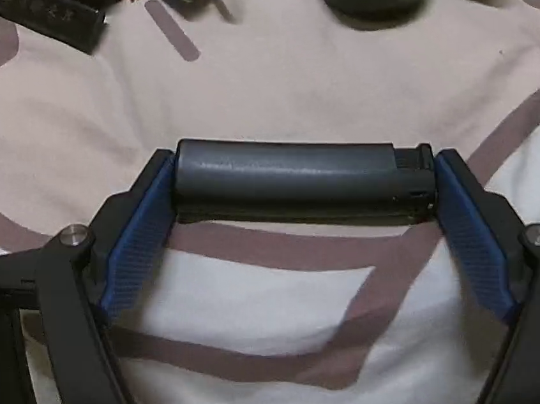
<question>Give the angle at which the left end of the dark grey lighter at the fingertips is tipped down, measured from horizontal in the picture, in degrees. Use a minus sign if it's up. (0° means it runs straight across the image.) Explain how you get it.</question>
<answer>Ends: left <173, 175>; right <436, 187>
Result: -3</answer>
